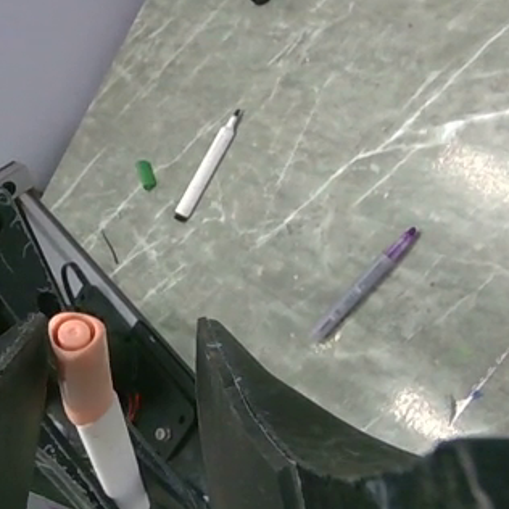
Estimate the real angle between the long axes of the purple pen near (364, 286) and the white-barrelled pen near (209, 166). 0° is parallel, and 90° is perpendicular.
12 degrees

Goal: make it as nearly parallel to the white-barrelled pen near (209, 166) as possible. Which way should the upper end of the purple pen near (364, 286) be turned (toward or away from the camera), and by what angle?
Turn it away from the camera by 5 degrees

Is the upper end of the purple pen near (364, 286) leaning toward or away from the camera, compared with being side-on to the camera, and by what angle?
Toward by 10 degrees

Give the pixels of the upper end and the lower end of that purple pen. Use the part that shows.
(417, 229) and (314, 339)

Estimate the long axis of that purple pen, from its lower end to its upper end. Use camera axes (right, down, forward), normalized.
x=0.62, y=-0.75, z=-0.24

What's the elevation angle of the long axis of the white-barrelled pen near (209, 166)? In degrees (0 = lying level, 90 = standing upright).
0 degrees

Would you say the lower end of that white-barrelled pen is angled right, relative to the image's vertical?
No

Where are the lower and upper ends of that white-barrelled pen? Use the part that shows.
(179, 220) and (240, 109)

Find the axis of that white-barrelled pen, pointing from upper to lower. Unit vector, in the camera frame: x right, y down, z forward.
x=-0.50, y=0.86, z=0.12

